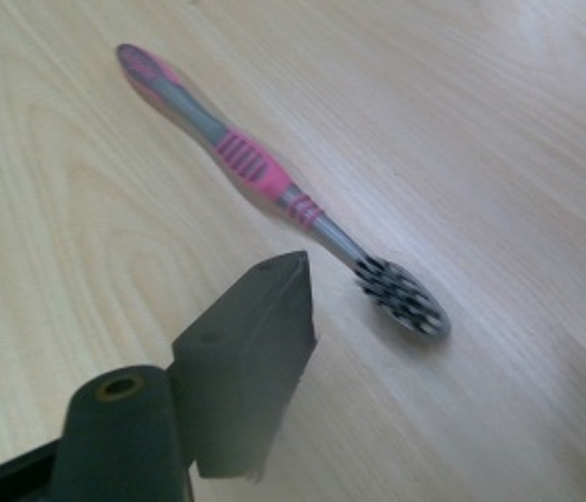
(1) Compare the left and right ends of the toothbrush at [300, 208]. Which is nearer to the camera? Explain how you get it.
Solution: Ends: right [445, 335]; left [116, 48]
Axis, left to right (right, down, forward): (0.62, 0.60, -0.50)
Result: Right
